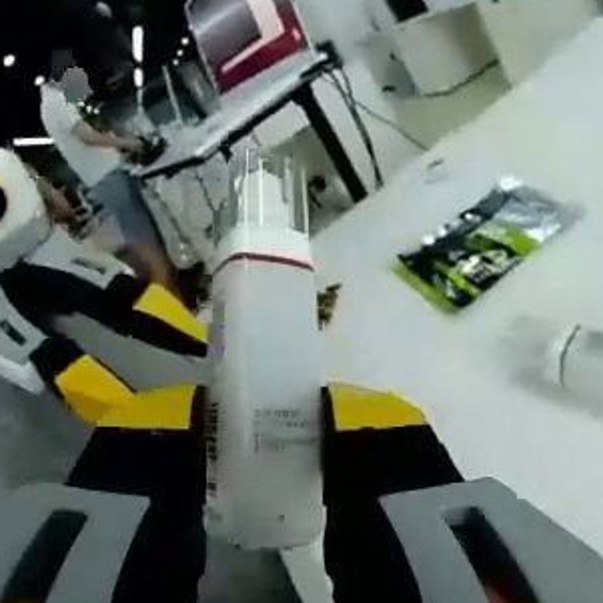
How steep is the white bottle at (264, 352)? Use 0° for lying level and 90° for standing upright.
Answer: 34°
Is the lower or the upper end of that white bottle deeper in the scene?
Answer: upper
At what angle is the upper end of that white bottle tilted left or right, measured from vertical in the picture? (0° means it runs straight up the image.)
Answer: 0°
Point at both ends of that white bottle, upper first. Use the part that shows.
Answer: (266, 153) and (263, 548)
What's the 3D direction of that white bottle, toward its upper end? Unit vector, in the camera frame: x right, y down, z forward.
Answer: (-0.03, -0.95, 0.32)
